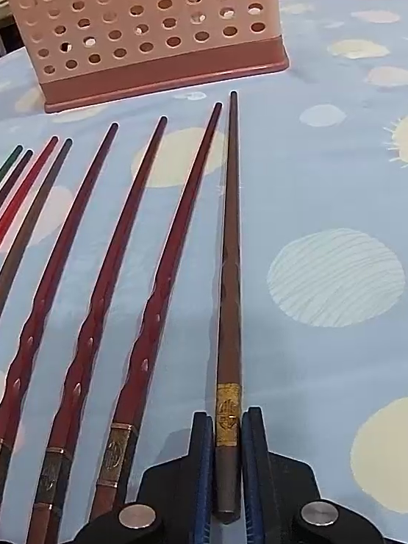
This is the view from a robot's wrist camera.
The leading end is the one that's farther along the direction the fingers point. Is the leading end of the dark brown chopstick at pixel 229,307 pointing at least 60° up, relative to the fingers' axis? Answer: no
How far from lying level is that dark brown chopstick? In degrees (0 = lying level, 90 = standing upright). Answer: 0°
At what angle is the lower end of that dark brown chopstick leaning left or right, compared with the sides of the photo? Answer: 1° left
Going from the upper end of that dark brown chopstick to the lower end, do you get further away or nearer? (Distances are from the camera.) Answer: nearer
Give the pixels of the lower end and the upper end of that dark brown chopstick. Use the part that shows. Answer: 225,523 and 234,91
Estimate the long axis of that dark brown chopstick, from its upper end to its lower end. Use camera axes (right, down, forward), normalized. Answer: (-0.05, 0.73, -0.69)
